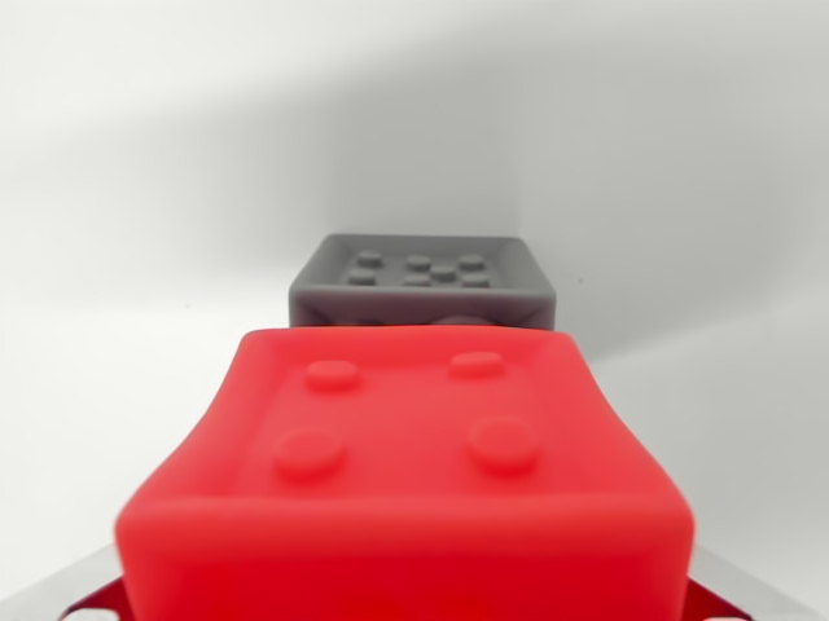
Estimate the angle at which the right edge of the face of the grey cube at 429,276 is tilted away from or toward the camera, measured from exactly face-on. 0°
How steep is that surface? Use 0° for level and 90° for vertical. 89°
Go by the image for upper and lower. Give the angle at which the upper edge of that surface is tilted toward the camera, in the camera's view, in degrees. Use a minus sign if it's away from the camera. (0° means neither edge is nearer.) -74
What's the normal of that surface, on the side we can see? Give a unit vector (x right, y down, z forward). x=-0.01, y=-0.95, z=-0.32
